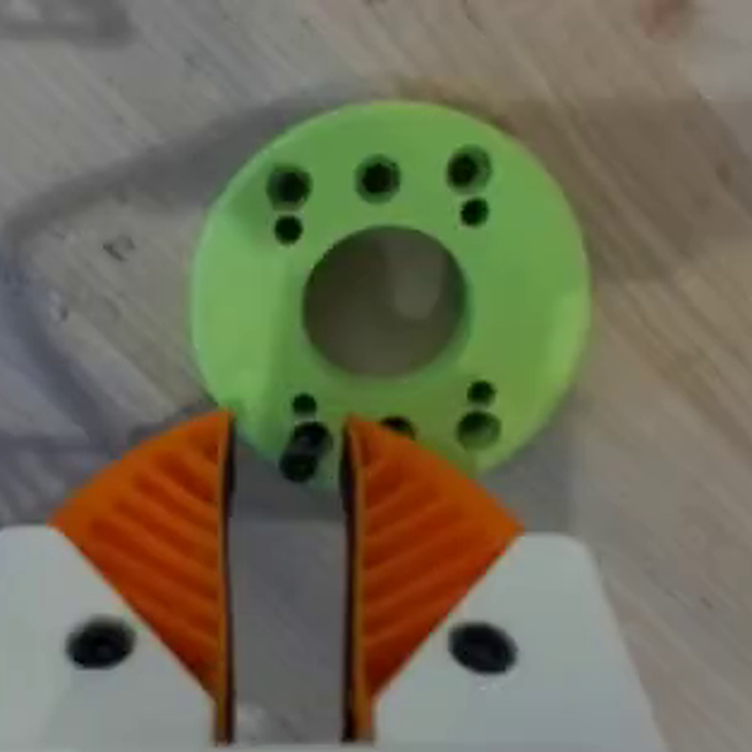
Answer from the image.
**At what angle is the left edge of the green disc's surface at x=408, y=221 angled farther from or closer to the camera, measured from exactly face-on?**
5 degrees closer

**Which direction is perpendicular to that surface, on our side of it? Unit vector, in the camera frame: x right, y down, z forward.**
x=0.04, y=0.18, z=-0.98

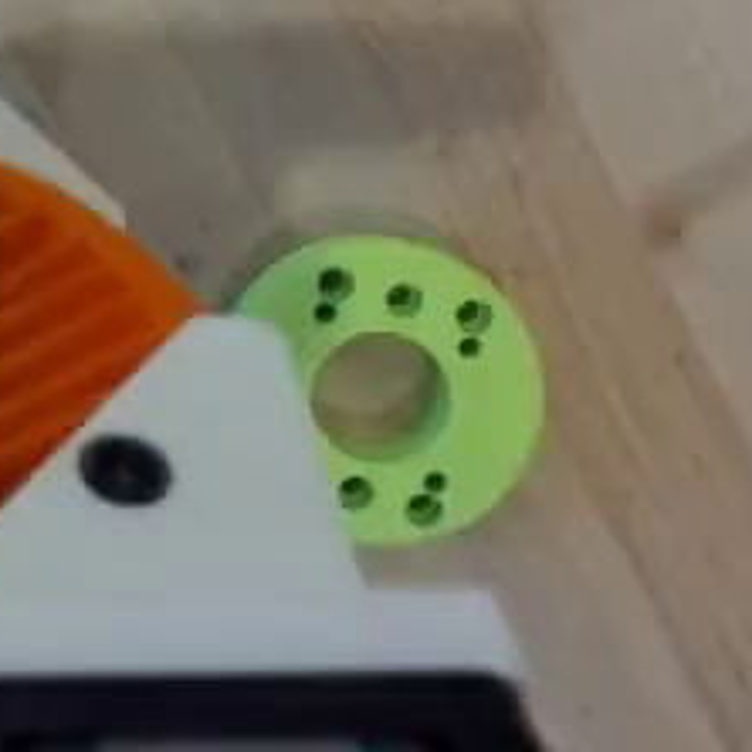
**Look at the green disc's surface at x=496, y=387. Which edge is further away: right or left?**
Right

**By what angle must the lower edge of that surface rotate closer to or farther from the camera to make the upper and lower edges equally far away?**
Turn it 14 degrees closer to the camera

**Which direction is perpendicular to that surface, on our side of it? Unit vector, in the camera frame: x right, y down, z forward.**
x=0.20, y=0.23, z=-0.95

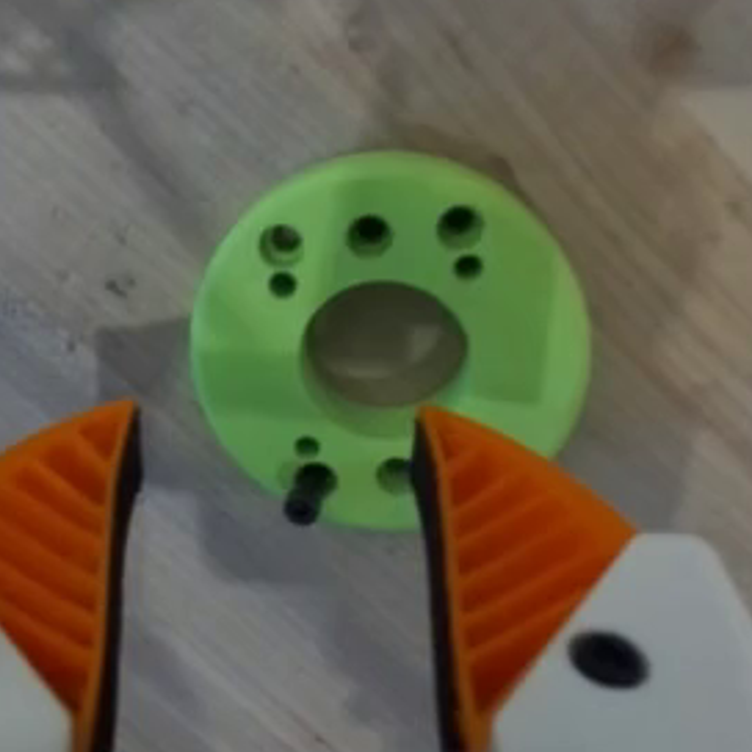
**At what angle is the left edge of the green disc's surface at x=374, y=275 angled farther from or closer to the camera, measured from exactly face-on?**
2 degrees farther

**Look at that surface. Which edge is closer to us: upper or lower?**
Upper

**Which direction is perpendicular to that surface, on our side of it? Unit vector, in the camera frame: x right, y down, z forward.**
x=-0.03, y=0.36, z=-0.93

